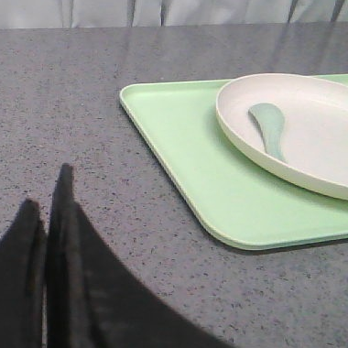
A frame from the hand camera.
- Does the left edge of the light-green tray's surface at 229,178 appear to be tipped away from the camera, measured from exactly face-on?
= No
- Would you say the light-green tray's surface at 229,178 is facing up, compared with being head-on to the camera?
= Yes
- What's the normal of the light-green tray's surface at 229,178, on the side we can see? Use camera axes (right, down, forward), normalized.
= x=0.21, y=-0.78, z=-0.58
